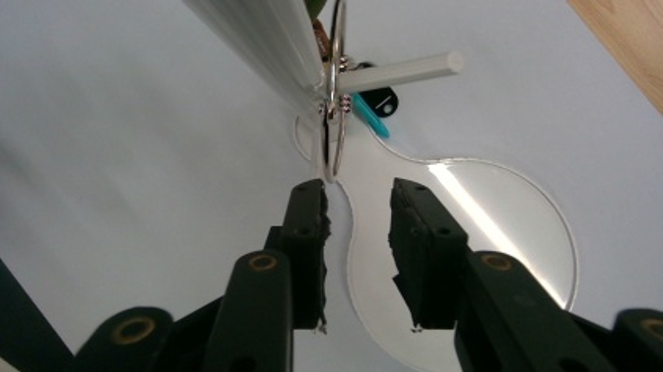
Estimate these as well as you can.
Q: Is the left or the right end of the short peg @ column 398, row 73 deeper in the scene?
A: Left.
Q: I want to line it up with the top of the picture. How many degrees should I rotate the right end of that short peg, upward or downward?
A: Turn it down by 10°.
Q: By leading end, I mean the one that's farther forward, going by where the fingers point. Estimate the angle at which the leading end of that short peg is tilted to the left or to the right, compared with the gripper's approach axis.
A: Left by 54°.
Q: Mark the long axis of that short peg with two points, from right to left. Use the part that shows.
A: column 464, row 61 and column 337, row 84
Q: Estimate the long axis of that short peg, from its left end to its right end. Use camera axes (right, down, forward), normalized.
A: x=0.81, y=0.02, z=-0.59
